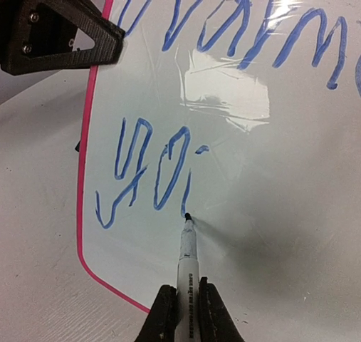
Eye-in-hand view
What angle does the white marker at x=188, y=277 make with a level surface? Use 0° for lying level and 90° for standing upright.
33 degrees
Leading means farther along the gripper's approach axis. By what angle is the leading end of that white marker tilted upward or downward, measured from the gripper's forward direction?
down by 6 degrees
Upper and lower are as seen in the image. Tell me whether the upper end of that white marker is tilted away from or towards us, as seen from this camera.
away
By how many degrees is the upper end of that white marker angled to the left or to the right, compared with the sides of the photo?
right by 1 degree
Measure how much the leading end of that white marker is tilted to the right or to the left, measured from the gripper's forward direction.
right by 1 degree
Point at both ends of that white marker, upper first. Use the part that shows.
x=189, y=213 and x=187, y=341
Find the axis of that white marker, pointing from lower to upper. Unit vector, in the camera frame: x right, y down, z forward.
(0.04, -0.35, 0.93)
